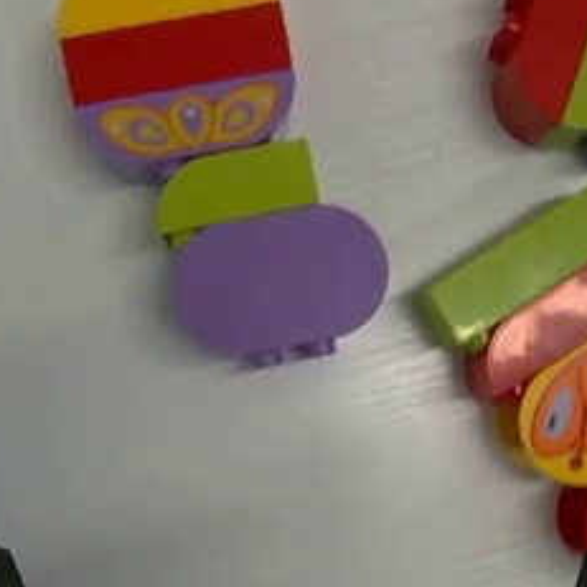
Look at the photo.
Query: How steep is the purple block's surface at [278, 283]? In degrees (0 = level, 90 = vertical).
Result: 1°
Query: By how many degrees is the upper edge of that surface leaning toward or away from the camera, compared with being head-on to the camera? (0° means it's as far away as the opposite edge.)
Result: 5° away
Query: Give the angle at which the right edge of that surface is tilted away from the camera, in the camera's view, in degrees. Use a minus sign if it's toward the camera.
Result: 0
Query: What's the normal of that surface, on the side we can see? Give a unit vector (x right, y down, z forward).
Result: (0.01, -0.08, -1.00)
